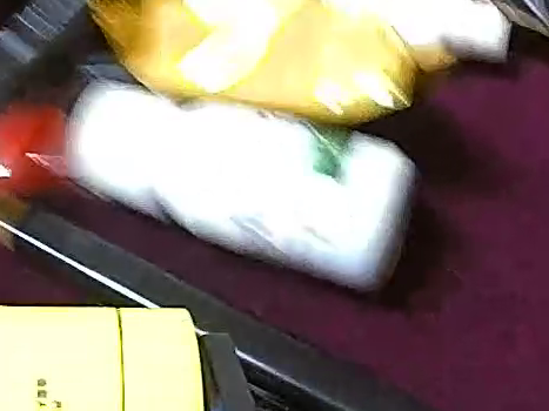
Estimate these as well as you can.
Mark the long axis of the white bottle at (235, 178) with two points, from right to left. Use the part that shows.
(407, 231) and (61, 127)
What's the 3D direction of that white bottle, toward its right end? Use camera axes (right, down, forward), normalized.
x=0.92, y=0.28, z=-0.28
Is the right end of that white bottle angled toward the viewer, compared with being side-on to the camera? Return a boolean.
true
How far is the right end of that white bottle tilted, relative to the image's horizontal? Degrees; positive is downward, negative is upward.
17
